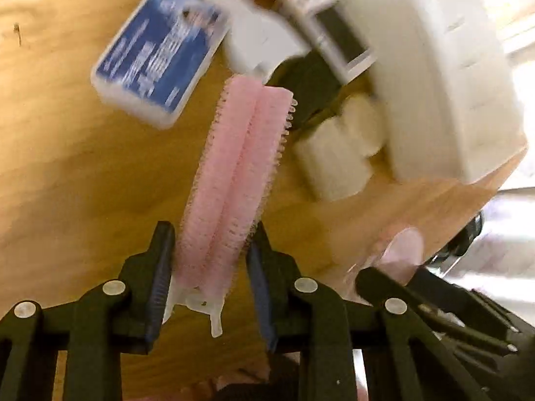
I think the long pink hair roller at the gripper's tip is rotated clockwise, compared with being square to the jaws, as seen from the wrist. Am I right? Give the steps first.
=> Ends: upper x=266, y=82; lower x=180, y=325
Axis, lower to upper (right, down, forward): x=0.34, y=-0.93, z=-0.16
Fingers: x=-0.20, y=-0.41, z=0.89
Result: yes
